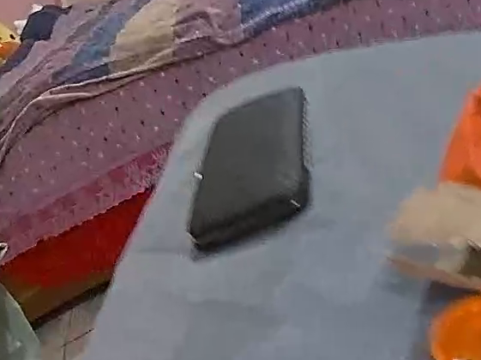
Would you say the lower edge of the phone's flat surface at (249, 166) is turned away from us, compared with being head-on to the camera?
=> no
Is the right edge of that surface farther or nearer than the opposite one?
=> nearer
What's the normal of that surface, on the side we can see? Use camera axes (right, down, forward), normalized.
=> (-0.40, -0.79, -0.47)
